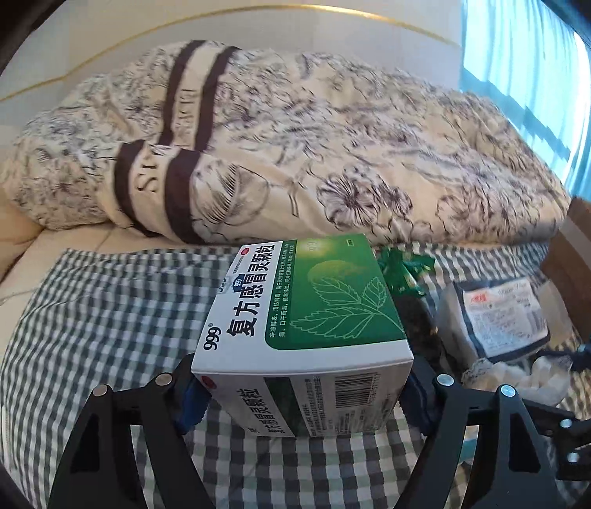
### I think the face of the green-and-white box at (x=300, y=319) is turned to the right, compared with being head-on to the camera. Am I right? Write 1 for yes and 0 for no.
0

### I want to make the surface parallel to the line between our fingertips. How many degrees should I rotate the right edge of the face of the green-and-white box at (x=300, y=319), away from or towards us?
Turn it away from us by 7°.

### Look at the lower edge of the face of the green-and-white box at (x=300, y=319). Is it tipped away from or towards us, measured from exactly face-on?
Towards us.

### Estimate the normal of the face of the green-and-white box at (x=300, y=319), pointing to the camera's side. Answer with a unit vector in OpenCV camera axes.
x=-0.14, y=-0.84, z=-0.53

